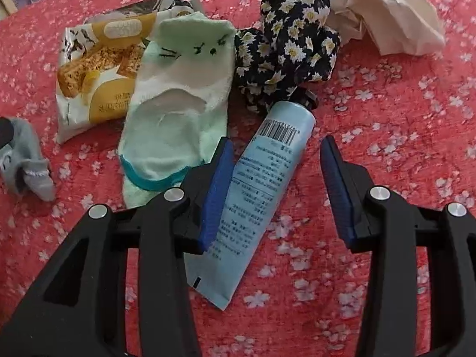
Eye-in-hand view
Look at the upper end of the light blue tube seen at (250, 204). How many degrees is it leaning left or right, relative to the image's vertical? 25 deg right
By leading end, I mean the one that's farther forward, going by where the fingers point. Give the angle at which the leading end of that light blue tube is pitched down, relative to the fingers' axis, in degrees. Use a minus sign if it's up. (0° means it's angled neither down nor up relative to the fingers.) -44
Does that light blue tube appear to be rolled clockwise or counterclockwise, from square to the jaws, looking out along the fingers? clockwise
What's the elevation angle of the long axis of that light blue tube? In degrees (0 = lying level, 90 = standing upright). 6 deg
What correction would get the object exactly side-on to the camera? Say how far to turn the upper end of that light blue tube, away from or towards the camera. turn it 2 deg towards the camera
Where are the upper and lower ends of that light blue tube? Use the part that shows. (295, 102) and (203, 302)
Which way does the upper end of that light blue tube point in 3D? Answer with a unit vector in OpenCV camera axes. (0.43, -0.90, 0.10)
